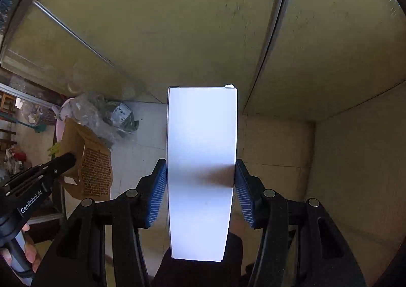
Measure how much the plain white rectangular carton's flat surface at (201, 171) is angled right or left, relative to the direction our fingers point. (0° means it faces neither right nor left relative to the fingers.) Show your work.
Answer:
Normal (right, down, forward): x=0.01, y=0.06, z=-1.00
Fingers: x=-0.03, y=-0.37, z=0.93
Result: 1 degree left
